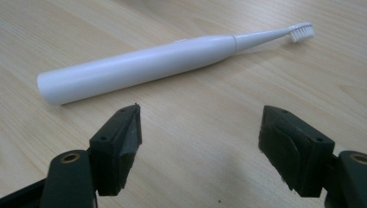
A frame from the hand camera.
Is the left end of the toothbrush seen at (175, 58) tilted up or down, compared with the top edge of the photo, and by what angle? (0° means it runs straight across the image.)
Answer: Down by 14°.
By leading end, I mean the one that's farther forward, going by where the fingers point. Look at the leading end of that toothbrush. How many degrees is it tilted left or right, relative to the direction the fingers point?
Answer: Right by 73°.
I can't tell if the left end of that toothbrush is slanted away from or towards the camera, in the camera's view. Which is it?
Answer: Towards.
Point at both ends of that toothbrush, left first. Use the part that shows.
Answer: (40, 92) and (313, 24)
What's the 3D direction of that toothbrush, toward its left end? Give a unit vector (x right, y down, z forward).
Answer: [-0.93, 0.28, -0.21]
